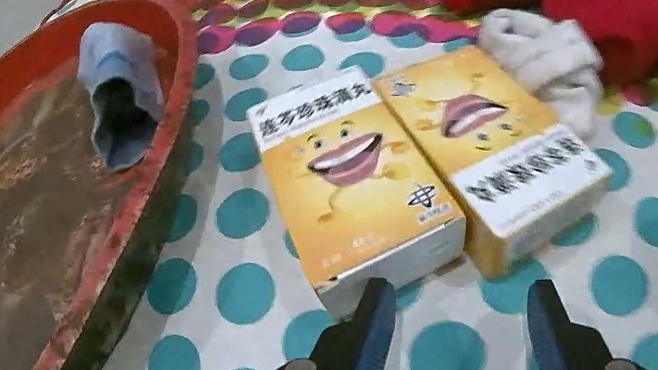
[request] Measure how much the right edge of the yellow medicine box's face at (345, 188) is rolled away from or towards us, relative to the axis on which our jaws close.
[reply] Away by 2 deg
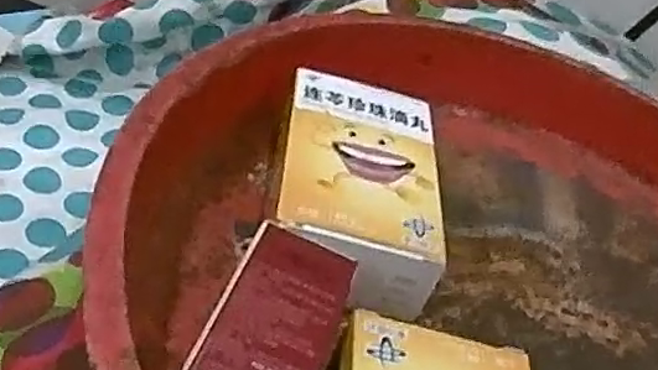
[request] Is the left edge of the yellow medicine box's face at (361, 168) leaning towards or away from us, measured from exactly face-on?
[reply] Towards
